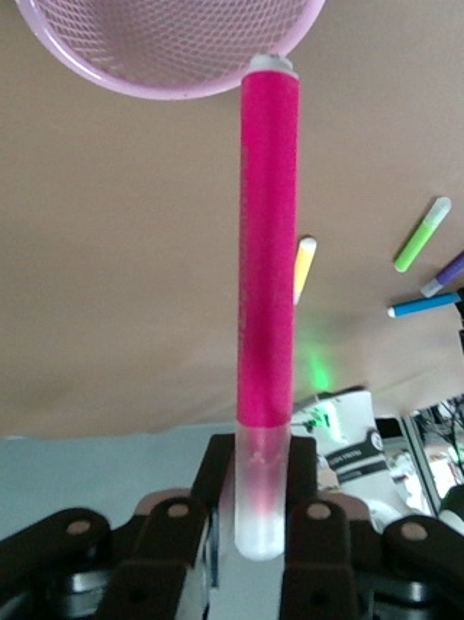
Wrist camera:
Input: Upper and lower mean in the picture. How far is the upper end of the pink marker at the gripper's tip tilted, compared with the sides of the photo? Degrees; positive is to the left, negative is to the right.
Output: -2
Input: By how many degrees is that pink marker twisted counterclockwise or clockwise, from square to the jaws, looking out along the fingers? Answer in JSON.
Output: {"direction": "CW", "degrees": 3}
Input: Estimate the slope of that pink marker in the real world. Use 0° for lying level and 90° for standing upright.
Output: 51 deg
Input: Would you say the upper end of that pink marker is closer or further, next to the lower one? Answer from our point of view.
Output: Closer
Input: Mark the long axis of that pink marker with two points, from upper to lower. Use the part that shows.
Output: column 273, row 56 and column 258, row 558
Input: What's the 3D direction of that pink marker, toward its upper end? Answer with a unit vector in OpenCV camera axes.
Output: [0.01, -0.97, -0.24]
